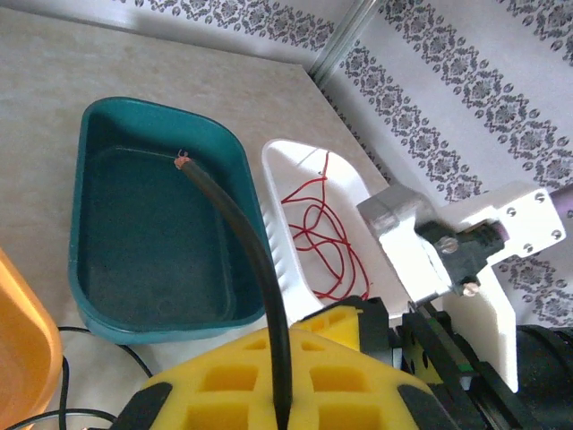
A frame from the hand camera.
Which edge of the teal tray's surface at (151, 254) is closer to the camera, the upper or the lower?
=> The lower edge
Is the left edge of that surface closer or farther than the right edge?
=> Closer
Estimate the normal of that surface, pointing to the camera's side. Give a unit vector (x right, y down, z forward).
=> x=0.51, y=-0.56, z=-0.65
